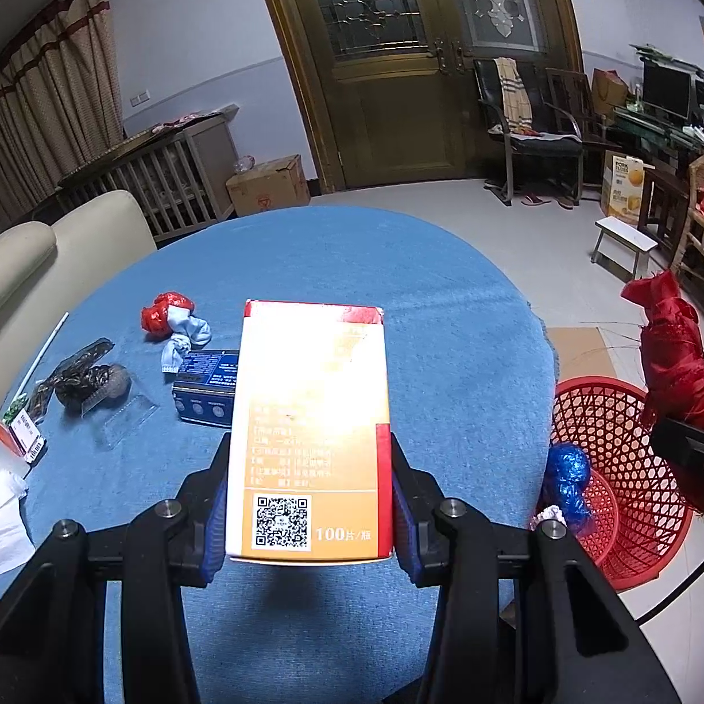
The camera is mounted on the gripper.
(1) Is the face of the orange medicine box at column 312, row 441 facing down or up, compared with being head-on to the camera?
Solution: Up
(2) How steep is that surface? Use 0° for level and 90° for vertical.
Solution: 28°
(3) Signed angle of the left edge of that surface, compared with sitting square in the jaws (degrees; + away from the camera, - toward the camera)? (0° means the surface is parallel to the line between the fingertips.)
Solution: -2
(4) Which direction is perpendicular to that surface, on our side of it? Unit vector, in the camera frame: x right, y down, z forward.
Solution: x=0.18, y=-0.42, z=-0.89
